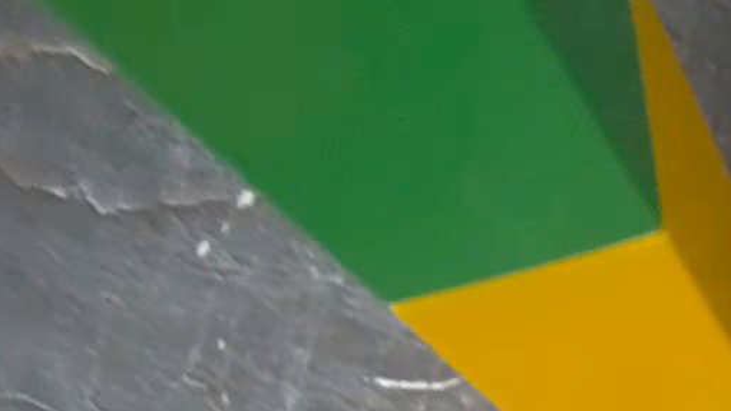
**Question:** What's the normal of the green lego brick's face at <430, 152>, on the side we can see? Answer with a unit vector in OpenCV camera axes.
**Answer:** (0.03, 0.82, -0.57)

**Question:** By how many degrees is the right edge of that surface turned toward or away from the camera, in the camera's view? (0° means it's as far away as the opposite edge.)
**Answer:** 3° away

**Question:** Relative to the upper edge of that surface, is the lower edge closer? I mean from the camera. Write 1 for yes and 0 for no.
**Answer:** 0

